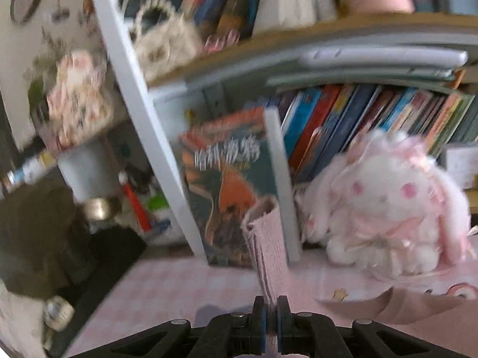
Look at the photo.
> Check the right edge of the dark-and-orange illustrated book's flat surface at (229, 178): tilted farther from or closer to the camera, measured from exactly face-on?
Closer
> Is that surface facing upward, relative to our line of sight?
Nope
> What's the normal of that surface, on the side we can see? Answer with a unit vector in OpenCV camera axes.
[-0.59, 0.17, -0.79]
